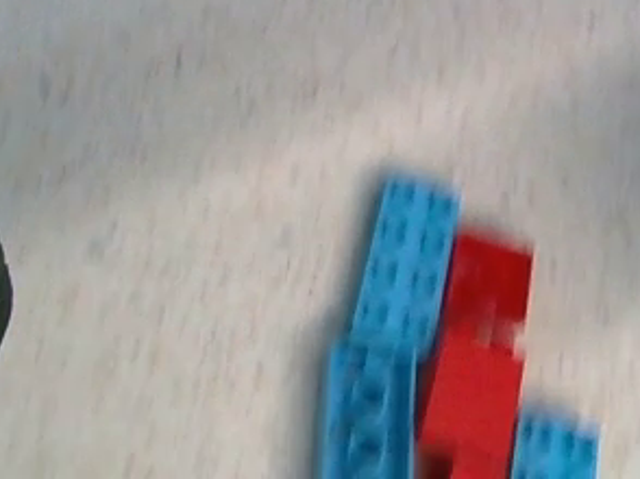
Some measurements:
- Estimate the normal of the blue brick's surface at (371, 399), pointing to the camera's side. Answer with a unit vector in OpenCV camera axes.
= (0.10, -0.25, -0.96)
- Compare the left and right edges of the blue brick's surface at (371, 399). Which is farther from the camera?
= Right.
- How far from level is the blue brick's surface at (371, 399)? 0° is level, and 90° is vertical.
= 3 degrees.
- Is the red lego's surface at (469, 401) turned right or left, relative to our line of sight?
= Right.
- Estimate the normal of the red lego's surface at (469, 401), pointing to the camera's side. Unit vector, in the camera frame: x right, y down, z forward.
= (0.15, -0.25, -0.96)
